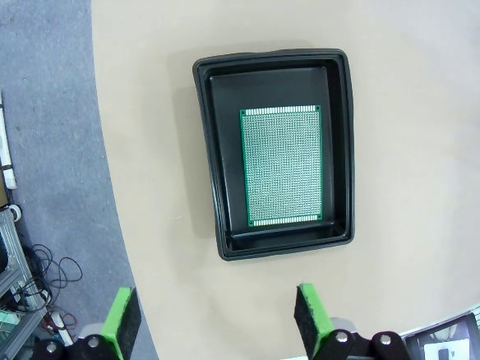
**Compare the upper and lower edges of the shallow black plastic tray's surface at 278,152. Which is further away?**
Lower.

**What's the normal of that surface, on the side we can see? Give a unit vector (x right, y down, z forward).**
[0.05, 0.26, -0.96]

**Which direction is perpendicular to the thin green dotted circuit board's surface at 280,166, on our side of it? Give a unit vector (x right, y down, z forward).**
[0.05, 0.25, -0.97]

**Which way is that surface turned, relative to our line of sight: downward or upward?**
Down.

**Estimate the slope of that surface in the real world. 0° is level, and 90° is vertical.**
0 degrees.

